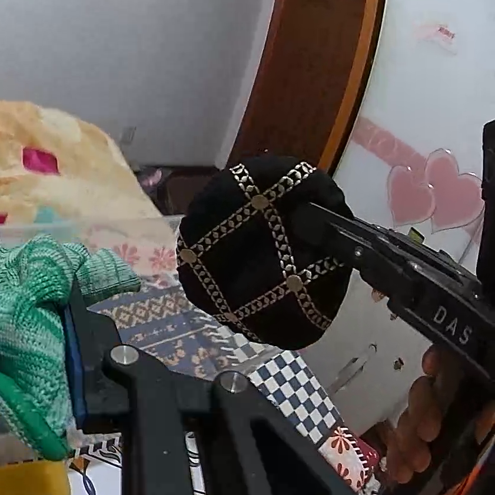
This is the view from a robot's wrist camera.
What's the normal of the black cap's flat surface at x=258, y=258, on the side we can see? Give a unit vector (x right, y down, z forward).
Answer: [-0.11, 0.17, -0.98]
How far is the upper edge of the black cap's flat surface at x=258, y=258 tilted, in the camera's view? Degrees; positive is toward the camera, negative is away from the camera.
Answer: 11
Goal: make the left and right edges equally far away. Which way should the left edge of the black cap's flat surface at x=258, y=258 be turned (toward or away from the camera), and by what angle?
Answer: Turn it 5 deg toward the camera
